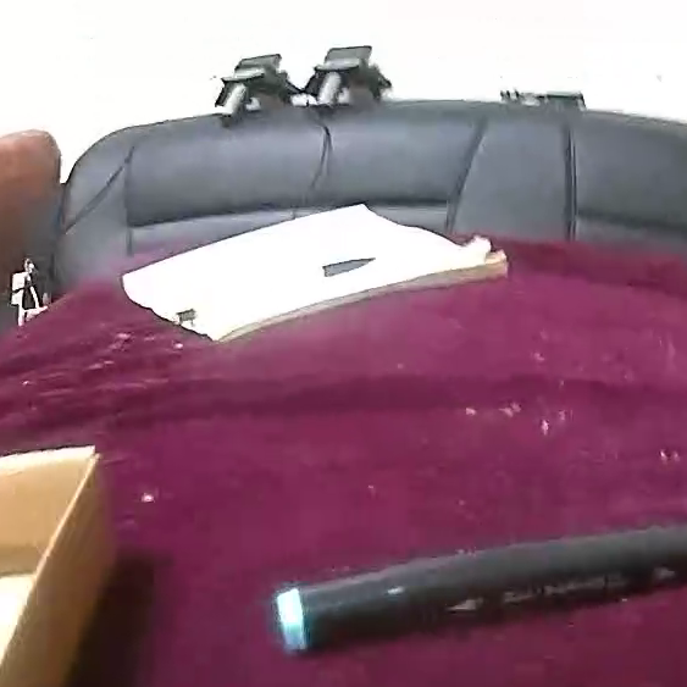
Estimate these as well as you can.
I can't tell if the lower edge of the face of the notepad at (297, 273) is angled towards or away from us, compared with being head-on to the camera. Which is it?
towards
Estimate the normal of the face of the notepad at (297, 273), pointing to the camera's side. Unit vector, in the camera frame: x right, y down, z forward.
x=-0.04, y=-0.91, z=-0.41
